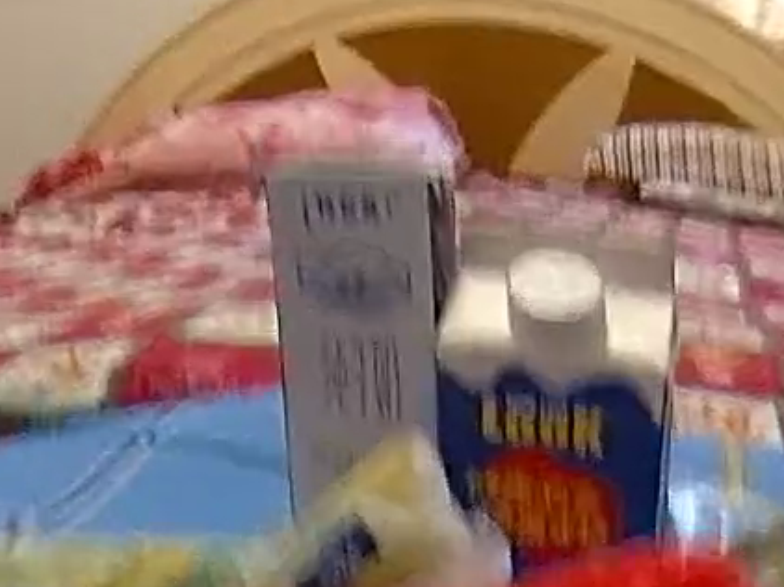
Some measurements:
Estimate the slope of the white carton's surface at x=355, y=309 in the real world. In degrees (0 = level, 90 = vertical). 89 degrees.
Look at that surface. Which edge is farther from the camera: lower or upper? Lower.
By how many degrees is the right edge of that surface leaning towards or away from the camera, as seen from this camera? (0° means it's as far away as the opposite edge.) 18 degrees towards.
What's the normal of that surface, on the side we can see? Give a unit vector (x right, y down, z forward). [-0.28, 0.15, -0.95]
